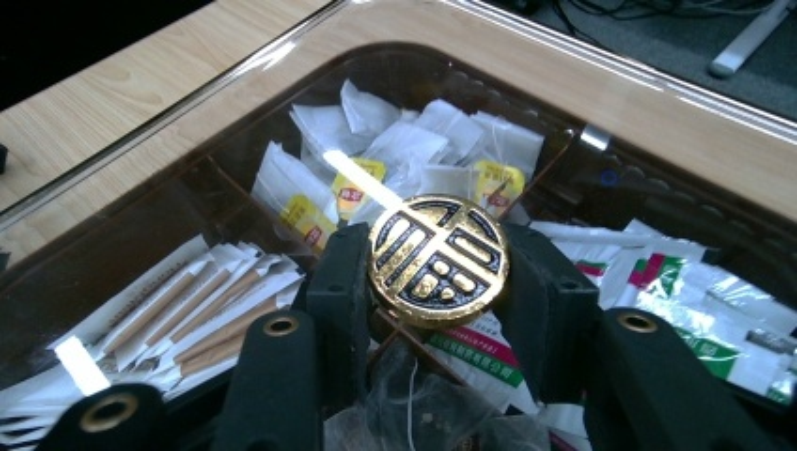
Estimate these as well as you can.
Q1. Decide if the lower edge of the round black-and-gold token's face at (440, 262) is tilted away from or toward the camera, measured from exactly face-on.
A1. toward

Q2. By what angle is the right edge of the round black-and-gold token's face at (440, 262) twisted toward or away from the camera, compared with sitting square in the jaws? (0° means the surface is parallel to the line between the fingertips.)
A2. 6 deg toward

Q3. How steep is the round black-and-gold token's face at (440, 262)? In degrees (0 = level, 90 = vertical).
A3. 3 deg

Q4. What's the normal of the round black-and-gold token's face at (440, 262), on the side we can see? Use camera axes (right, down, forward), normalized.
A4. x=-0.10, y=-0.54, z=-0.83

